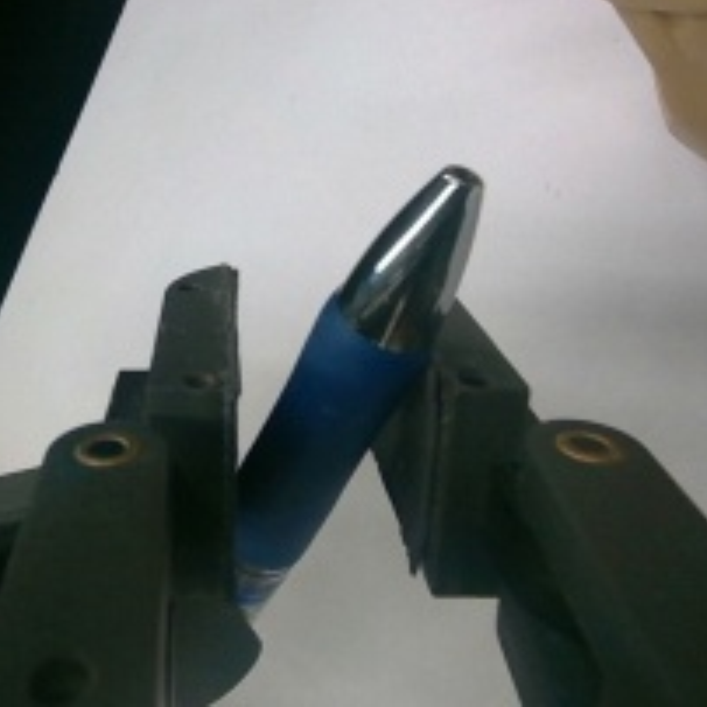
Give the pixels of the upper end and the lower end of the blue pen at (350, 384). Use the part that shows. (469, 170) and (227, 602)
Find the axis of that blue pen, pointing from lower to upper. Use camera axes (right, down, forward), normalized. [0.45, -0.82, -0.36]
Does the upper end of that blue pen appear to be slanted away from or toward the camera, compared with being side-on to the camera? toward the camera
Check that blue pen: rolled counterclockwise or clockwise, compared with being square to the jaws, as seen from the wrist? clockwise
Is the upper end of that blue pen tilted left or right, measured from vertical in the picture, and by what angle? right by 29 deg
